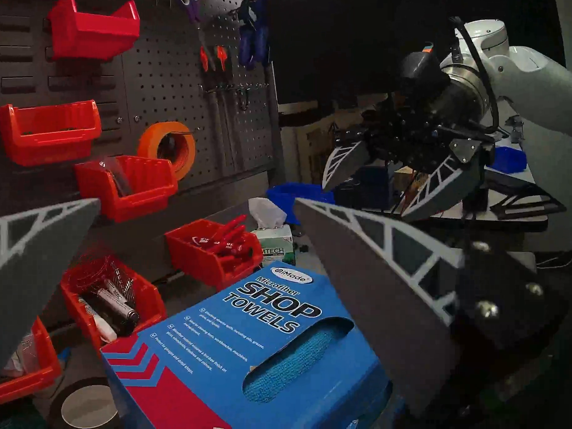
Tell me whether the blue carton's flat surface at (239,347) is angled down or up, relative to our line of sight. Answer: up
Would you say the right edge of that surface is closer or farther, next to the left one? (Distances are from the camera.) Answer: closer
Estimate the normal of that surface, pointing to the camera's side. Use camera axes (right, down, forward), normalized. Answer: x=-0.09, y=-0.95, z=-0.31
